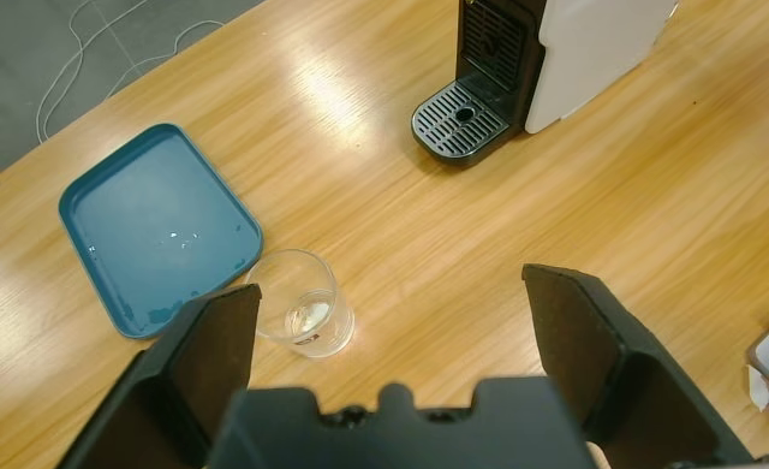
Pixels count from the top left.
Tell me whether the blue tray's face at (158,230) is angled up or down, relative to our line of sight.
up

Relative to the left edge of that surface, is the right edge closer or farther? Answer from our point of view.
closer

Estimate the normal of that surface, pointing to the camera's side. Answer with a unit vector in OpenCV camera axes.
[-0.12, -0.48, -0.87]

